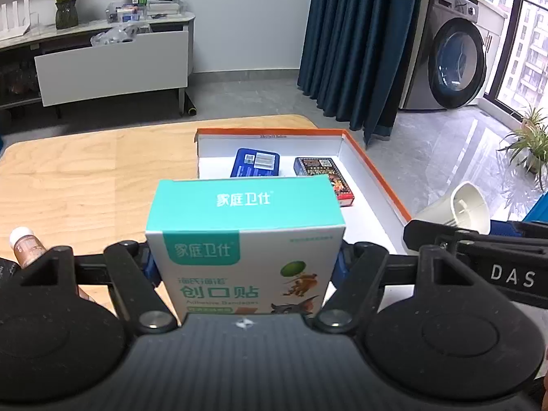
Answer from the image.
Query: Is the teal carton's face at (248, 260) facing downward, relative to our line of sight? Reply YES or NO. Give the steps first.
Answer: Normal (right, down, forward): (0.10, 0.64, -0.76)
Result: YES
